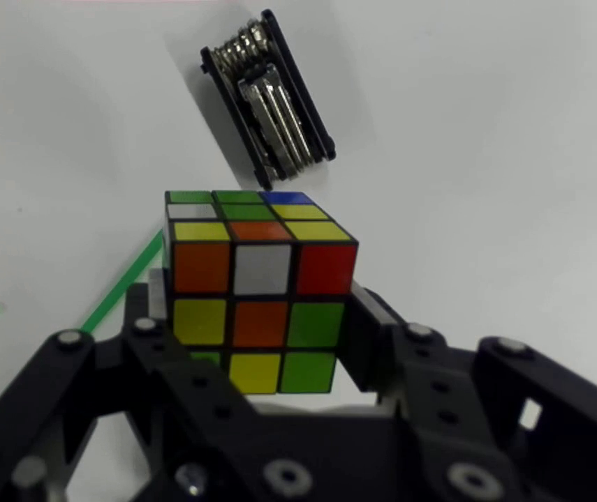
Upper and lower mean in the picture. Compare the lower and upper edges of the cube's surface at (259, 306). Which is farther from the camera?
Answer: The lower edge
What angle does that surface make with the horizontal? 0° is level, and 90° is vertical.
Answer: 14 degrees
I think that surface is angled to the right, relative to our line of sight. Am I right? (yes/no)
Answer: Yes
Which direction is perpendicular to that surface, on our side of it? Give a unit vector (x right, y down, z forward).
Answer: [0.30, 0.38, -0.88]
